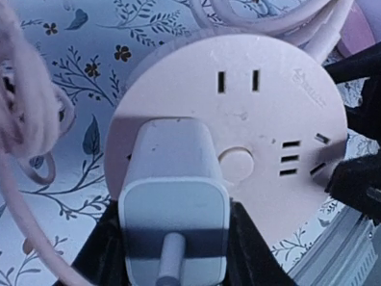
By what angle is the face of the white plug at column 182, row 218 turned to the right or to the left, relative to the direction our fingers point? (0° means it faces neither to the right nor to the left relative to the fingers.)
Left by 1 degree.

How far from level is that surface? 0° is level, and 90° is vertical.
48 degrees.

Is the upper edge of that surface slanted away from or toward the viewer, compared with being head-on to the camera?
Toward.

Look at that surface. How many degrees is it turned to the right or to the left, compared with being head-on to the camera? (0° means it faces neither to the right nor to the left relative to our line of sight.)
0 degrees.

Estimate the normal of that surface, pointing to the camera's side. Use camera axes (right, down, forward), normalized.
x=0.03, y=0.39, z=-0.92

